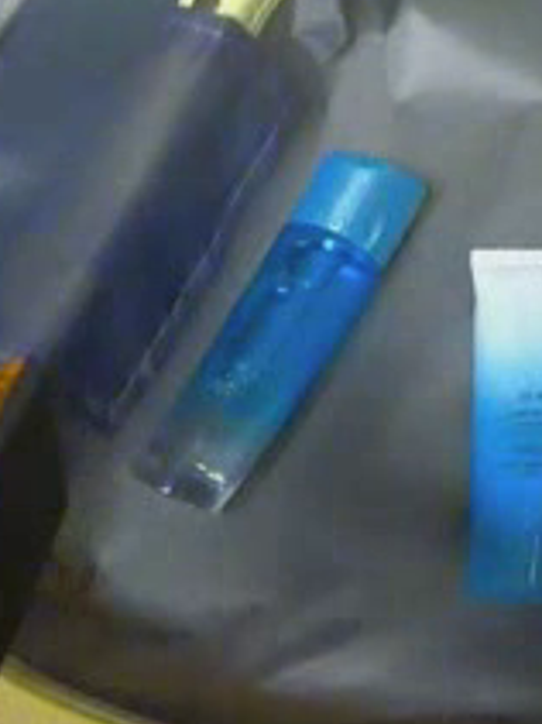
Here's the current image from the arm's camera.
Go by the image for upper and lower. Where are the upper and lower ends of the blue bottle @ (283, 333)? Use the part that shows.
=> (384, 162) and (177, 501)
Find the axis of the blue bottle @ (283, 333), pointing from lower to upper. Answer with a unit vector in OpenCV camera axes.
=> [0.46, -0.88, 0.11]
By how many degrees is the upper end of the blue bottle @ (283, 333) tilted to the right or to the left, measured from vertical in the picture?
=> Right by 31°.
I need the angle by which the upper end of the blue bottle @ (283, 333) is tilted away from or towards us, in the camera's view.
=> Away by 8°.
